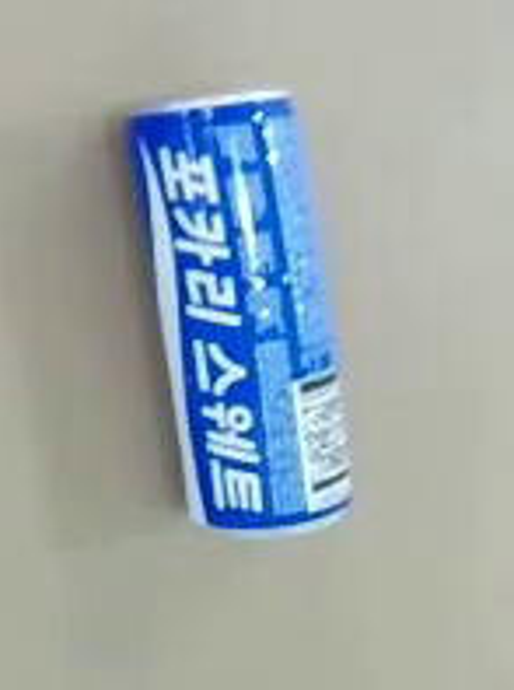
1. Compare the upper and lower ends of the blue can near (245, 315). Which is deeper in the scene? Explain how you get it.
Ends: lower (269, 534); upper (211, 97)
Axis, upper to lower (right, down, forward): x=0.10, y=0.98, z=0.18
Result: Lower.
